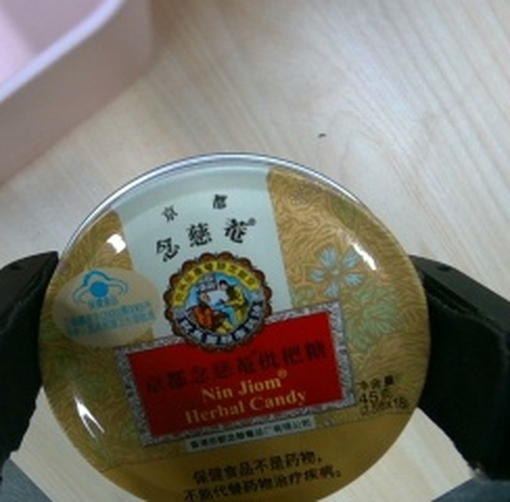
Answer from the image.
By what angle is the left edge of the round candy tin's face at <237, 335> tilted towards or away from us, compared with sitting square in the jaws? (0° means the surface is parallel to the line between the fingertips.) away by 1 degree
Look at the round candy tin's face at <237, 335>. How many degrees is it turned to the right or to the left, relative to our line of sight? right by 6 degrees
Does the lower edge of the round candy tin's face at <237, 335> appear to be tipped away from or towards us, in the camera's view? away
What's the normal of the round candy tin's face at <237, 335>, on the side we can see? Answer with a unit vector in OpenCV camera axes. [0.14, 0.24, -0.96]
